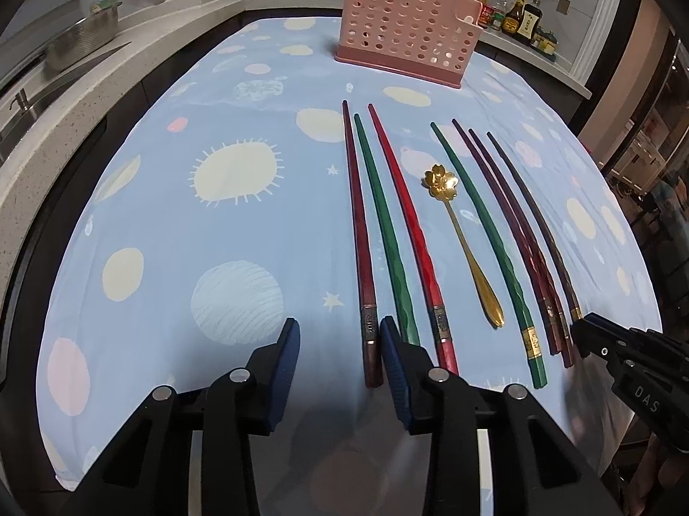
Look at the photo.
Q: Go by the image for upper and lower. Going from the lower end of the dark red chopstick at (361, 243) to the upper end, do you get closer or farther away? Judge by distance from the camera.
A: Farther away
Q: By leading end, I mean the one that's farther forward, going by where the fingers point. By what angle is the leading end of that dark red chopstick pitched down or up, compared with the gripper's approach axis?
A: Up by 45°
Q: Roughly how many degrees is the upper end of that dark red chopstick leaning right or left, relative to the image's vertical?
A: Left by 6°
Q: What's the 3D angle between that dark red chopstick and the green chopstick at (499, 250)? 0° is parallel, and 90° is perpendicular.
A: 5°
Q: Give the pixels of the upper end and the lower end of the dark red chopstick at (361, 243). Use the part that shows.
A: (343, 100) and (375, 387)
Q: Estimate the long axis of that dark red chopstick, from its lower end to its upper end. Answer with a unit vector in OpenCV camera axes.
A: x=-0.06, y=-0.88, z=0.48
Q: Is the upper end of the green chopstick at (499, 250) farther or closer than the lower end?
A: Farther
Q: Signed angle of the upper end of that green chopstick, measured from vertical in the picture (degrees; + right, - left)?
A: -23
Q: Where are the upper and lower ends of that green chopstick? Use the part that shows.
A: (431, 122) and (541, 388)
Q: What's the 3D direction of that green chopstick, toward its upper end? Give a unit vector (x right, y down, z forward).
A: x=-0.14, y=-0.87, z=0.47
